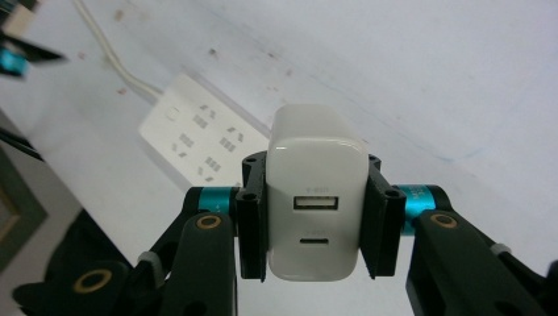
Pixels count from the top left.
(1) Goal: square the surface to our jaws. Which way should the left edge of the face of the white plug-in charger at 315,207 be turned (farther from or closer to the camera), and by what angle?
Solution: Turn it 1° closer to the camera.
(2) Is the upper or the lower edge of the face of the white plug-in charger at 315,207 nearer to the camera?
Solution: Upper.
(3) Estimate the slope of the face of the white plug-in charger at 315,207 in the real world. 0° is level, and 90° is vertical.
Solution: 29°.
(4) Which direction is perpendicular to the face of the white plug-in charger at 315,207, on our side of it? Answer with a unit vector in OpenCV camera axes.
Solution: [-0.01, 0.30, -0.95]
